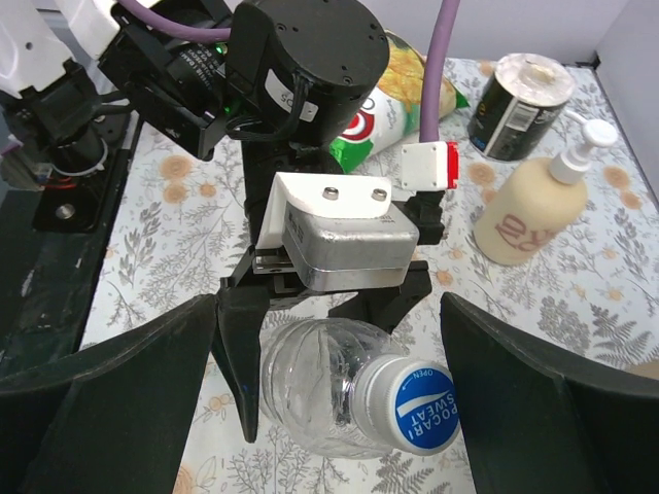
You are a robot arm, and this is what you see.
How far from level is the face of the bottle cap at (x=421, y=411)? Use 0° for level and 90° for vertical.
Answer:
16 degrees
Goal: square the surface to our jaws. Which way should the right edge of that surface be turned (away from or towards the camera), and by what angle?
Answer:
turn it towards the camera by 19 degrees
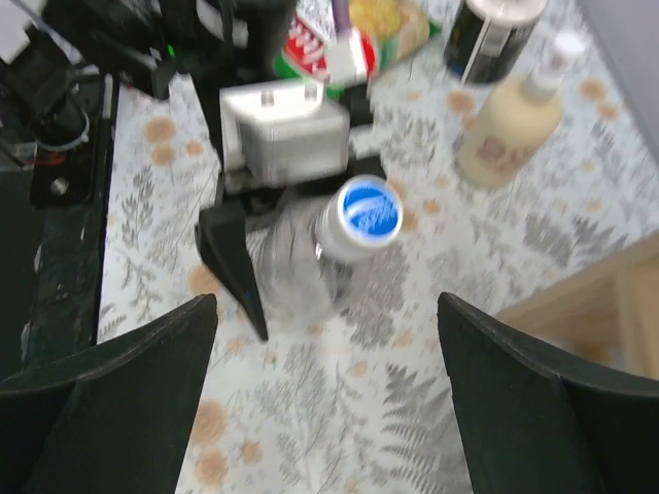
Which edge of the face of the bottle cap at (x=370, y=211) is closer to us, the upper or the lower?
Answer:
lower
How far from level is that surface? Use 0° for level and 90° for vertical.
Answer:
13 degrees
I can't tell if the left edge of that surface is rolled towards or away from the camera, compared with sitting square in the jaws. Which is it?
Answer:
towards
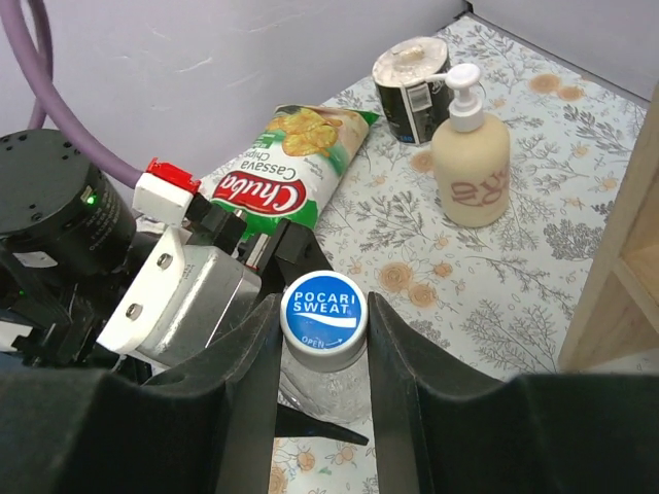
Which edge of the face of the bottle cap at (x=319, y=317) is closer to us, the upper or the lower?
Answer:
lower
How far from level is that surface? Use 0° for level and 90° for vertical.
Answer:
18 degrees
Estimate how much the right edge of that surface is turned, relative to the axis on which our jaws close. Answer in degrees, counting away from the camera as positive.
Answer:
-3
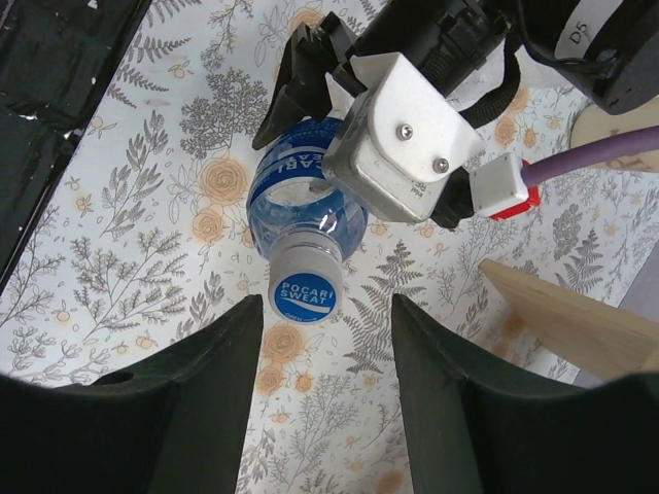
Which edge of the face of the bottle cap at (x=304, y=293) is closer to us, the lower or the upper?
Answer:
upper
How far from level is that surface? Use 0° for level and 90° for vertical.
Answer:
22 degrees
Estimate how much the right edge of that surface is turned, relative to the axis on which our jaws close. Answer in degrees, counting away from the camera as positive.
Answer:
3
